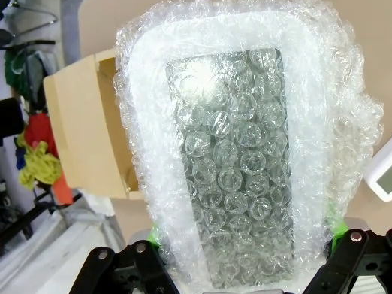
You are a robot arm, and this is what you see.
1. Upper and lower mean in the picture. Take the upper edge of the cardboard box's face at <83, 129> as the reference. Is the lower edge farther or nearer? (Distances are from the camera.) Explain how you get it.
Normal (right, down, forward): [-0.55, 0.29, -0.79]
Result: Farther
